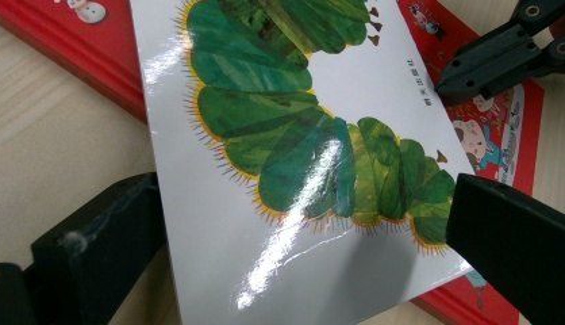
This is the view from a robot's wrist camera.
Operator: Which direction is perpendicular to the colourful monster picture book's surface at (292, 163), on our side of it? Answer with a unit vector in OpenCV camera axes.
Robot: x=0.31, y=-0.27, z=-0.91
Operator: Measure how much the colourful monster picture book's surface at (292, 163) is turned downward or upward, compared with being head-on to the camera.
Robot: Up by 16 degrees.
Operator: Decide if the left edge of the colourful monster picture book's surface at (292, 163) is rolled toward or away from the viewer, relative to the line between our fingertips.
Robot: Toward.
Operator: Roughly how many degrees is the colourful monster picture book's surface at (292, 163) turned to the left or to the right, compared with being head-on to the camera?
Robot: Right by 21 degrees.
